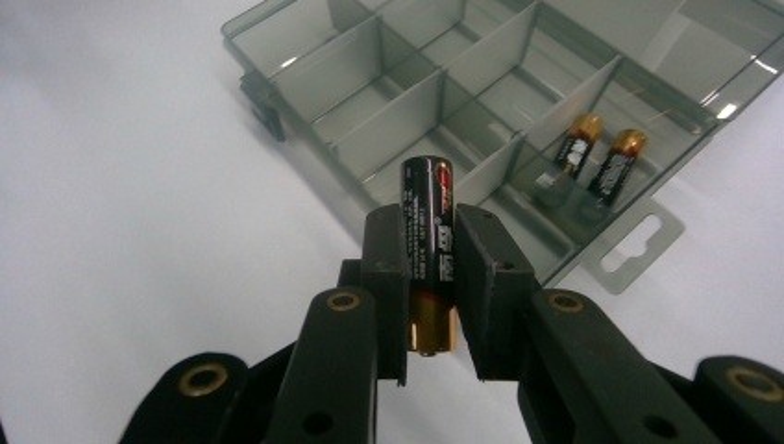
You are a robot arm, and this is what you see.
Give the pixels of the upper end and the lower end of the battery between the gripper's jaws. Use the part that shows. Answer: x=424, y=156 and x=434, y=354
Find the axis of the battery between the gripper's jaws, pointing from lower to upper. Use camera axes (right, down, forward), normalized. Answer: (-0.03, -0.96, 0.27)
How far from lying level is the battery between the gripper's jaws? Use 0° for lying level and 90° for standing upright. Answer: 6°.
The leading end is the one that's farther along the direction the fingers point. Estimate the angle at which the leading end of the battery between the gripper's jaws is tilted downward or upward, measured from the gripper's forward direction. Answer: Up by 56°.
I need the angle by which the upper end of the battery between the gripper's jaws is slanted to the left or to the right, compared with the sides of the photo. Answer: Left by 3°.
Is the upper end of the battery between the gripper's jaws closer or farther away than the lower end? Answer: Farther away.
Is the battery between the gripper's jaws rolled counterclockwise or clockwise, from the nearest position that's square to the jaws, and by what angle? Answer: CCW by 2°.
